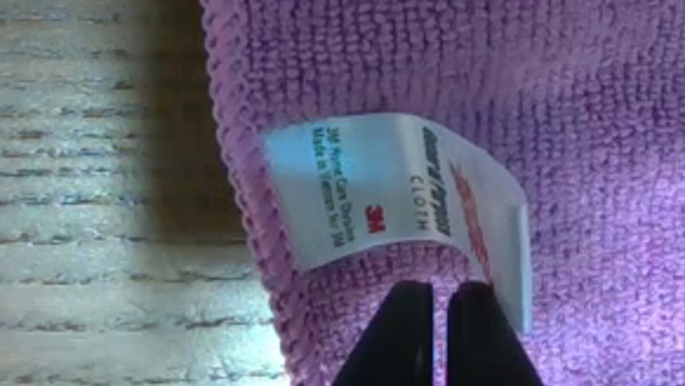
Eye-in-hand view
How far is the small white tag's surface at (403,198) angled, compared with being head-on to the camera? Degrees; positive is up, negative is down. -19
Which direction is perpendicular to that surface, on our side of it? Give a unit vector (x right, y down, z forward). x=0.02, y=0.33, z=-0.95
